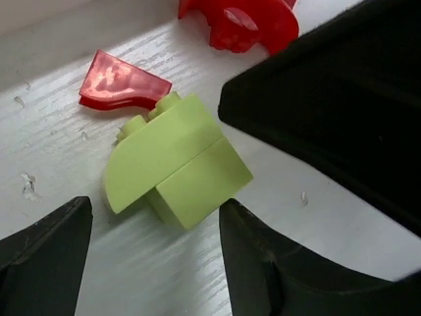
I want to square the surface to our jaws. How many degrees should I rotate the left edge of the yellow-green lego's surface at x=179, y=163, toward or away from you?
turn it 12 degrees away from me
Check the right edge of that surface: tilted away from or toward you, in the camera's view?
away from me
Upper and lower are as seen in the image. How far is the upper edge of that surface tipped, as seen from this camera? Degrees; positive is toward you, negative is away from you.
-4
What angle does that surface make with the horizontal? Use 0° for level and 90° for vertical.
2 degrees
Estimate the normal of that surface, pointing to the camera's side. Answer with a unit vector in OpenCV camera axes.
(0.29, -0.09, -0.95)
